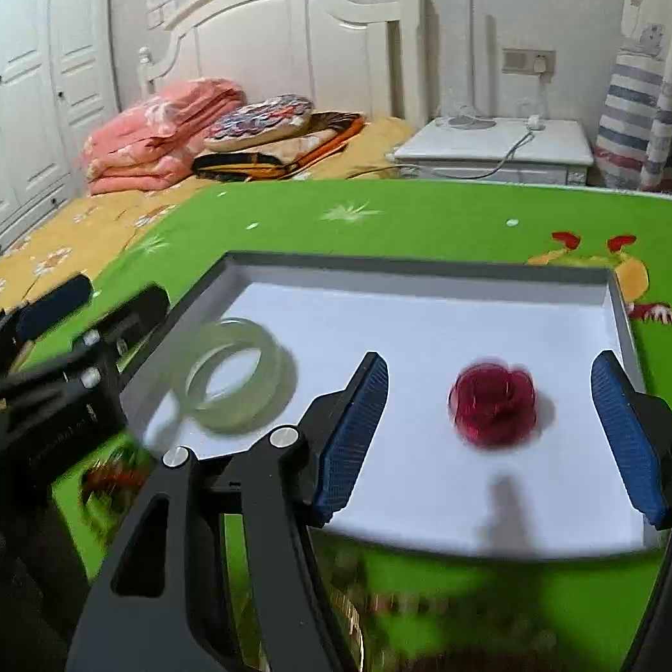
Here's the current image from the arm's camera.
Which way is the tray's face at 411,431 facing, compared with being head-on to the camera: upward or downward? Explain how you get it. Normal (right, down, forward): (-0.25, -0.70, -0.67)
Result: up
